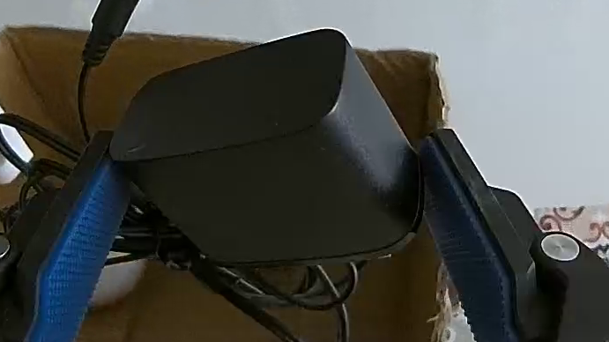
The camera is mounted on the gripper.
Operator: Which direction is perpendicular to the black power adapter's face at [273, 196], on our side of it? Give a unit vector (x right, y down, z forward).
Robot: [-0.08, 0.75, -0.65]
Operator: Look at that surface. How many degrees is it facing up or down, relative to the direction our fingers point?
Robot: down by 16°
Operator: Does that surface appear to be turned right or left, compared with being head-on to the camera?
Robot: left
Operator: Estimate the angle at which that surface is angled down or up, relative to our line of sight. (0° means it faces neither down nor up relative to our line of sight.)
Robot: down by 52°
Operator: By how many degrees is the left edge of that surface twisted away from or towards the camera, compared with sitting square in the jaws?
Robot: away by 7°
